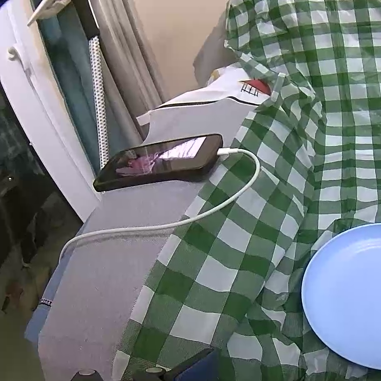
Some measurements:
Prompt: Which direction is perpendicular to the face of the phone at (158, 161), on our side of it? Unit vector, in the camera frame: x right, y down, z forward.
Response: [-0.30, -0.77, -0.57]

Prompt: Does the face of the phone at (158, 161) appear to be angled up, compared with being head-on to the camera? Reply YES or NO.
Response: YES

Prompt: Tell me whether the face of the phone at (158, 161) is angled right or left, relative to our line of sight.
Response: Left.

